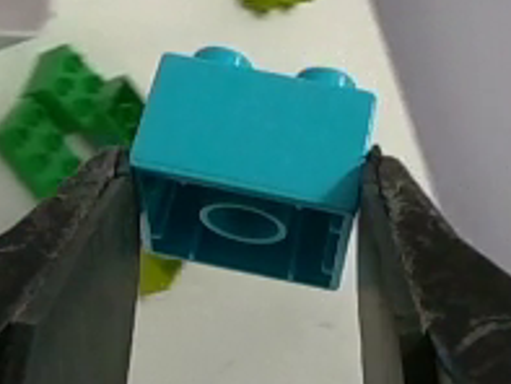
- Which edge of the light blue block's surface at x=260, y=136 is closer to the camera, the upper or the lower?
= The lower edge
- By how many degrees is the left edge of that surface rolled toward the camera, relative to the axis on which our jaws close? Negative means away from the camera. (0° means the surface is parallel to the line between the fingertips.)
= 4
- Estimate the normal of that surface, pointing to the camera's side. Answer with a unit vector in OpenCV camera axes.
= (0.03, -0.44, -0.90)
